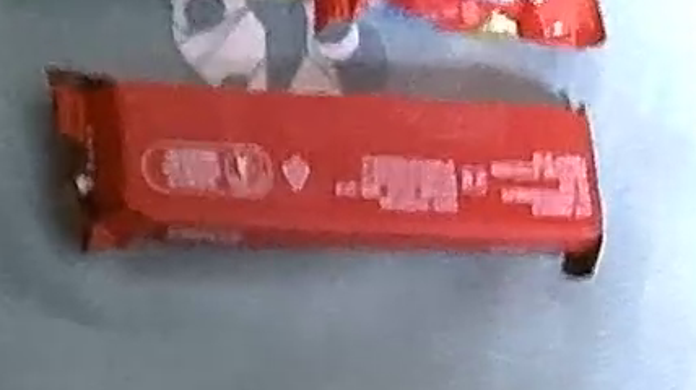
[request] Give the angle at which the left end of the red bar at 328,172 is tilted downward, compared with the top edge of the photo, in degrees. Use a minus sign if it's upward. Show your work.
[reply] Ends: left 43,156; right 606,186
Result: -3
